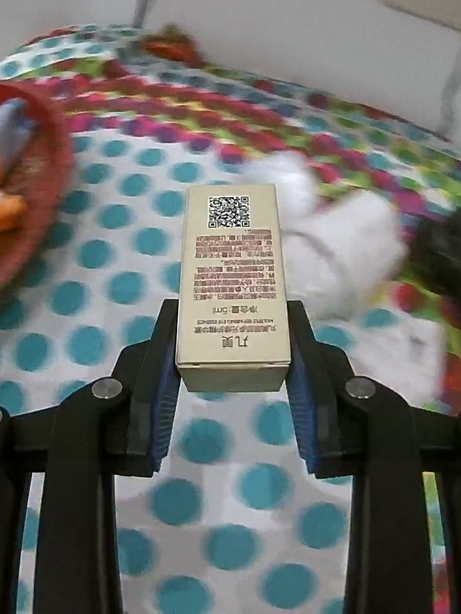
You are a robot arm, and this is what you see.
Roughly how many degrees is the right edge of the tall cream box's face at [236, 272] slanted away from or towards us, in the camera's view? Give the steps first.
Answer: Normal (right, down, forward): x=-0.06, y=-0.42, z=-0.91
Result: towards us by 3°
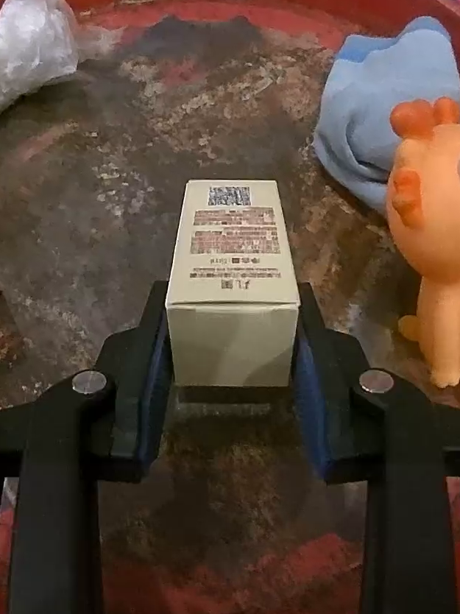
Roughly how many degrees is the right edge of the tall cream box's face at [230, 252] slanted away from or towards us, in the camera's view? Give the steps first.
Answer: Normal (right, down, forward): x=-0.03, y=-0.68, z=-0.73
Result: towards us by 3°
